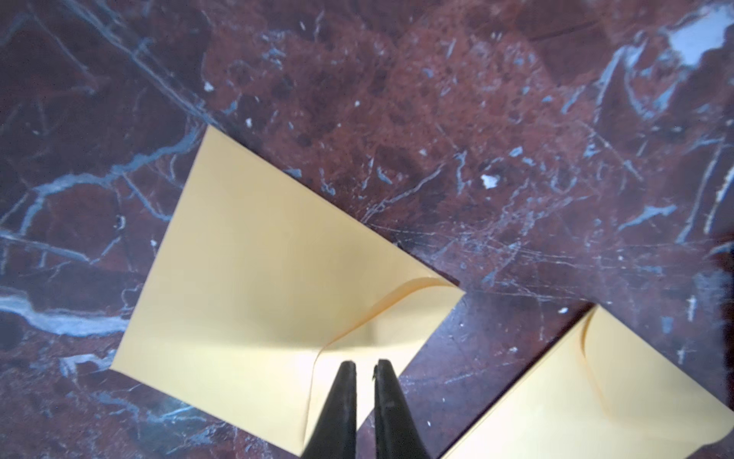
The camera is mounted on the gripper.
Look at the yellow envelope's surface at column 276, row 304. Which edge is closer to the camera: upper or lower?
The upper edge.

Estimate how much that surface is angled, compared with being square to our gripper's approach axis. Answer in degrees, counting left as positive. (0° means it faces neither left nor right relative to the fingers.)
-1

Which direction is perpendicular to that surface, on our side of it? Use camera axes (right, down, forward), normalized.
(0.03, 0.29, -0.96)

